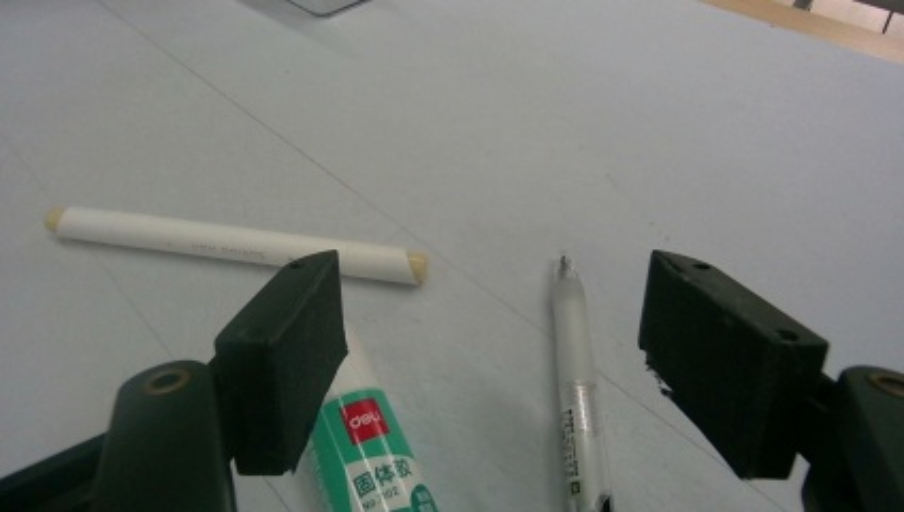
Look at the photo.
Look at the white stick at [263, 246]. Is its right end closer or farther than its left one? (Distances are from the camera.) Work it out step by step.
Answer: Ends: right [428, 267]; left [46, 220]
Axis, left to right (right, down, forward): (0.99, 0.12, -0.07)
Result: Closer
